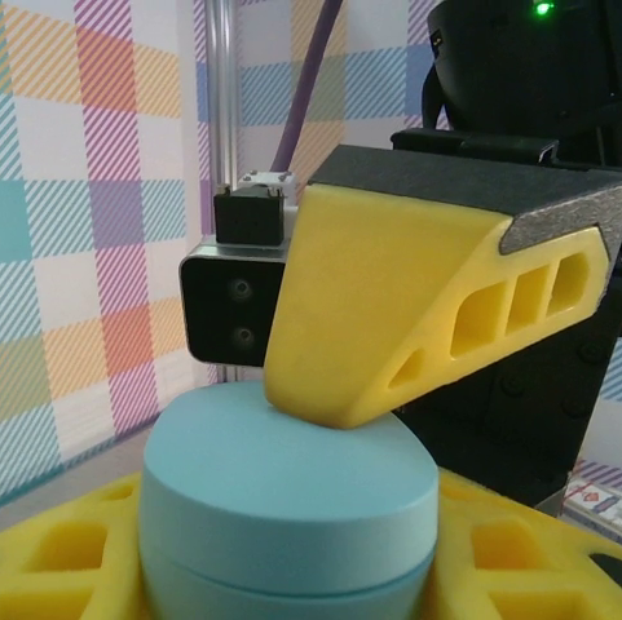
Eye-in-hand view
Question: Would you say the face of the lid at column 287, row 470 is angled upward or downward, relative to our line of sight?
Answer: Upward

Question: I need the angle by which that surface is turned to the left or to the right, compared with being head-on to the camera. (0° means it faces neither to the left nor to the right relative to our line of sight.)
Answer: To the right by 6 degrees

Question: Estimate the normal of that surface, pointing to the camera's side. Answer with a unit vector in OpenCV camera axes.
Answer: (0.06, -0.98, -0.21)

